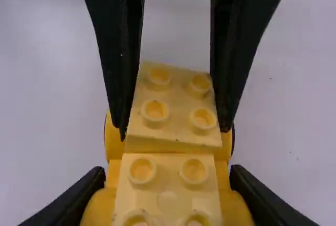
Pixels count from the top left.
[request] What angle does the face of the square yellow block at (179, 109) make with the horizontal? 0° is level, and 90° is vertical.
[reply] 9°.
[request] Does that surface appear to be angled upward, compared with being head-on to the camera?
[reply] Yep.
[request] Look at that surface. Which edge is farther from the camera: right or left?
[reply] Right.
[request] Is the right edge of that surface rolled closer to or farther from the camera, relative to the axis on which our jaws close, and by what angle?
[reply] 10° farther.
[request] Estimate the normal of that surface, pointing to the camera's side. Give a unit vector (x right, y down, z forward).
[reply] [0.15, -0.50, -0.85]
